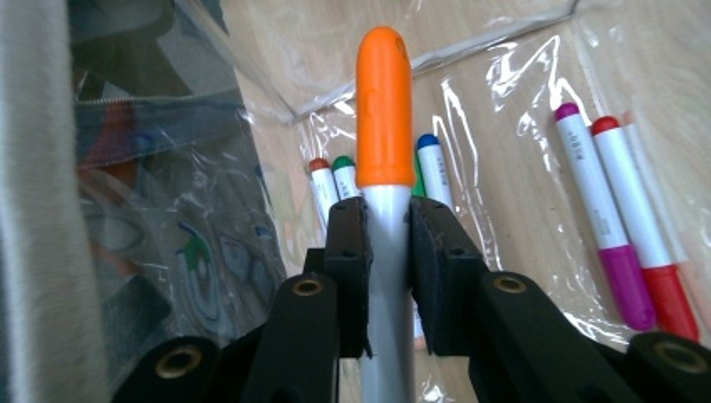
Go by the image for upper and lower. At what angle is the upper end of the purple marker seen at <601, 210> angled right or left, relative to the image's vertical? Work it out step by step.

Ends: upper <563, 104>; lower <644, 330>
Result: 20 degrees left

